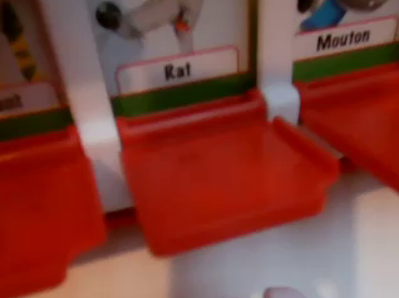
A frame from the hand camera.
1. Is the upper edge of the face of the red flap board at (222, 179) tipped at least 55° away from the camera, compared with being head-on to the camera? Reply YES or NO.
YES
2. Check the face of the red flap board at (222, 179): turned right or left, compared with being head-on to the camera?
Left
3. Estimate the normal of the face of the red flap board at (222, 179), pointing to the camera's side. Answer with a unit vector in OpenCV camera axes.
(-0.11, -0.92, -0.37)
